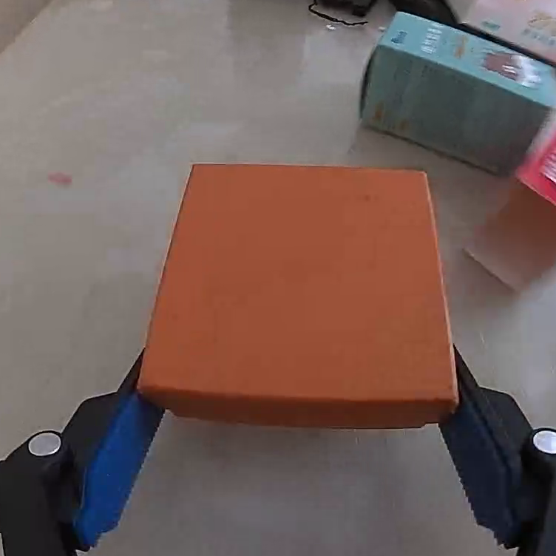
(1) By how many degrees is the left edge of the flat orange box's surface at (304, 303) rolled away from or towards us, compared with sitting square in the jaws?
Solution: 2° away.
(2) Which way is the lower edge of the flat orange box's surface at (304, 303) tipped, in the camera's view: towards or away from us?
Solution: Towards.
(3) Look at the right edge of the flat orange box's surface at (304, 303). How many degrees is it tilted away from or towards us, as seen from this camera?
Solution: 0°.
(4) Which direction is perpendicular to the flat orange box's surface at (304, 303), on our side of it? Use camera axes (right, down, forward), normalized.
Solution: (-0.05, -0.55, -0.83)
